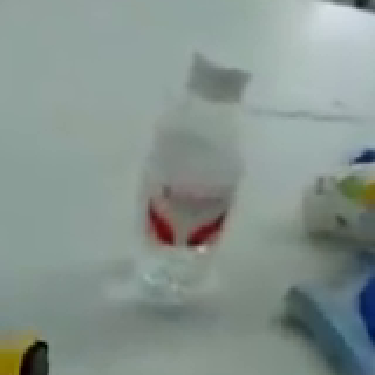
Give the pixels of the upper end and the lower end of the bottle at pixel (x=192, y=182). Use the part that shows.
(x=221, y=60) and (x=165, y=303)
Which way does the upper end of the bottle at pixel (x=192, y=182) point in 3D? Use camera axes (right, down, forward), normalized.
(0.20, -0.85, -0.49)
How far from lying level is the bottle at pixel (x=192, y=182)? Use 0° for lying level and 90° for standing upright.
82°
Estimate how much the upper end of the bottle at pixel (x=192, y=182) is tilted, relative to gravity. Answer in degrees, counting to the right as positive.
-3
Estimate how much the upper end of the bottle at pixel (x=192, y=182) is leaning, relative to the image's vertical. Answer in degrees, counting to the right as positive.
13
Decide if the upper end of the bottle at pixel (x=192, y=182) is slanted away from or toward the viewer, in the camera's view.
toward
